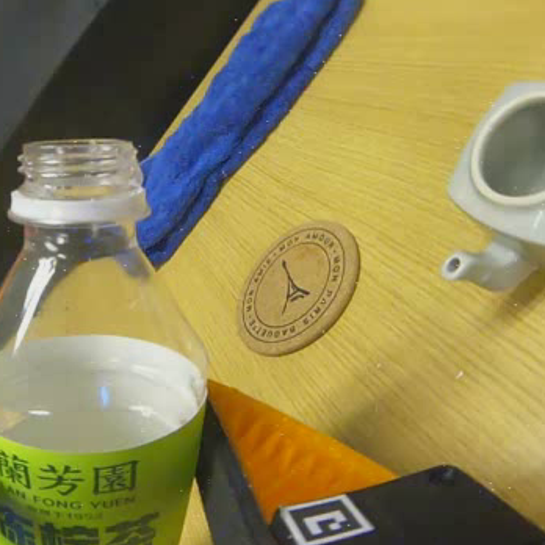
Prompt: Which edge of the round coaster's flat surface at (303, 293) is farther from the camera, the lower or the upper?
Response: upper

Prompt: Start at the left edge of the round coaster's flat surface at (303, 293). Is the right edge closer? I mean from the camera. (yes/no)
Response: yes

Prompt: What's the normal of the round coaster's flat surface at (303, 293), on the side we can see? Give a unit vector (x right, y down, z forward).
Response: [-0.65, -0.42, -0.63]

